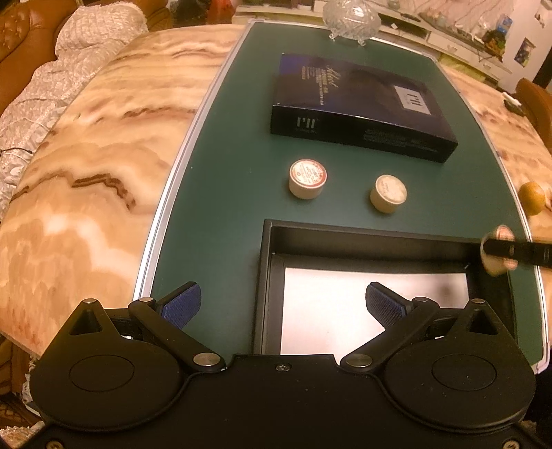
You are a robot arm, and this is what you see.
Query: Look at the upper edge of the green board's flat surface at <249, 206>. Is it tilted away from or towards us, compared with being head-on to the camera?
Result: away
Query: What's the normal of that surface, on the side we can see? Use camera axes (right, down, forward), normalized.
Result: (0.06, -0.46, -0.88)
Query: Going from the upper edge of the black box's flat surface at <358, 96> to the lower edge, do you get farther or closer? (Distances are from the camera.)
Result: closer
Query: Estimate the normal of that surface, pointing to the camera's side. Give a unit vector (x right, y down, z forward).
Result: (0.06, -0.46, -0.89)
